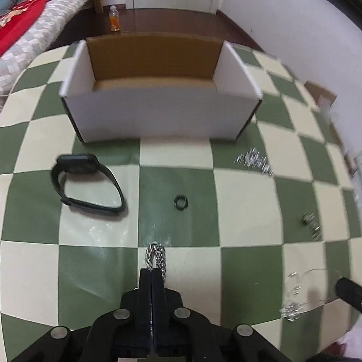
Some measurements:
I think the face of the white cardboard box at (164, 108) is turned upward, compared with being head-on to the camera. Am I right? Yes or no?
No.

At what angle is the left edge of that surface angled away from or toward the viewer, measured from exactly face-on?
Toward the viewer by 8°.

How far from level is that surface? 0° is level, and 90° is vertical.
89°.

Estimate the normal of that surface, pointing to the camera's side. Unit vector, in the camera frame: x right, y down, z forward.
[0.11, 0.91, -0.41]

